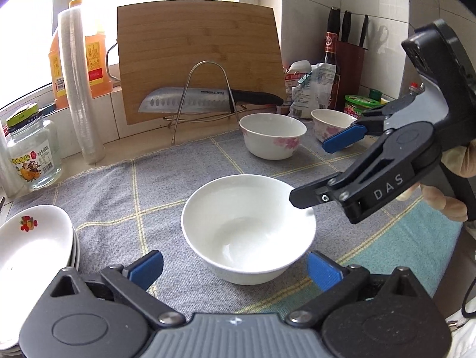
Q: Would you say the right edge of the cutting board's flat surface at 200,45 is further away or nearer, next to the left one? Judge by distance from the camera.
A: Further away.
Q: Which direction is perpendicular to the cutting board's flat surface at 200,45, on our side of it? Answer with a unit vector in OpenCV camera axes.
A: [0.46, 0.21, -0.86]
